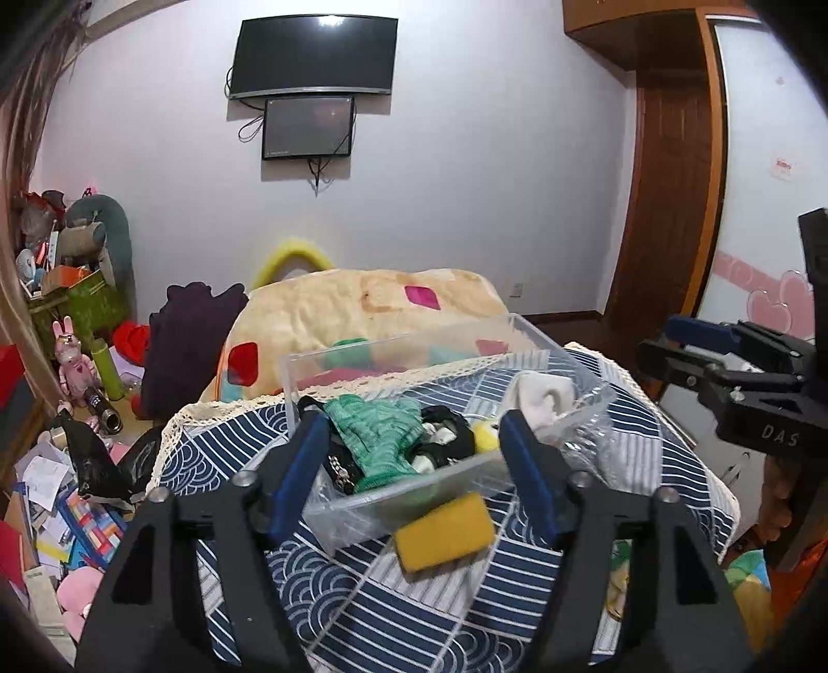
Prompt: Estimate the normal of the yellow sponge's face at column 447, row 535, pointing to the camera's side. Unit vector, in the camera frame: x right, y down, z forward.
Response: [0.04, -0.63, -0.77]

